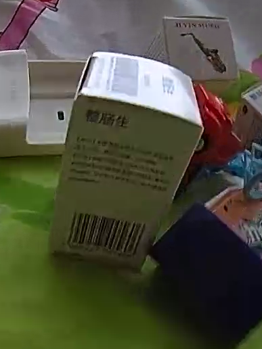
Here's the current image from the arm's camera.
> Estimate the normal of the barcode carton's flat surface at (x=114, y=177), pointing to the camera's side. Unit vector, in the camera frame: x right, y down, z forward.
(-0.02, 0.57, -0.82)
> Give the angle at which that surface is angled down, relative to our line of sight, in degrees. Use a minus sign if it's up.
35
